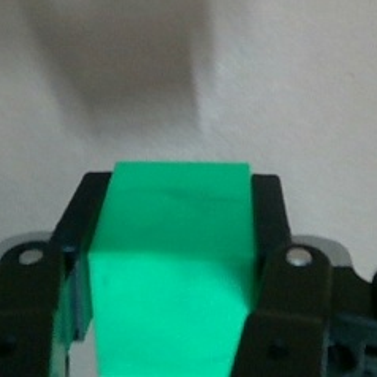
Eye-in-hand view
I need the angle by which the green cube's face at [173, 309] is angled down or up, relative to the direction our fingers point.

Down by 12 degrees

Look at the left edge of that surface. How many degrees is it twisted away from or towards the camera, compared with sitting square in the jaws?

Away from the camera by 1 degree

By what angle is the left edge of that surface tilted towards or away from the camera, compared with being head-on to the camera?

Away from the camera by 5 degrees

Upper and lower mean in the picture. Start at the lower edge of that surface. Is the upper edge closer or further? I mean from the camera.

Closer

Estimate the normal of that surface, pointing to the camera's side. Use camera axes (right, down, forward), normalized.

[-0.05, 0.55, -0.83]

